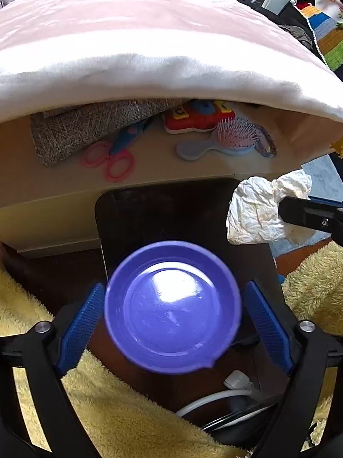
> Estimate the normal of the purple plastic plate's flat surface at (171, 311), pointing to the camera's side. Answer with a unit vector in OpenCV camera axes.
(-0.02, -0.41, -0.91)
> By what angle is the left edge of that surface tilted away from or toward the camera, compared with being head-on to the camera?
1 degree away.
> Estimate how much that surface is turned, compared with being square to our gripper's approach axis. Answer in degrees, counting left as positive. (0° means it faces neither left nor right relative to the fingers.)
1
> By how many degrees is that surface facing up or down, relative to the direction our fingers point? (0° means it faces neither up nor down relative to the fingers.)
40 degrees up.
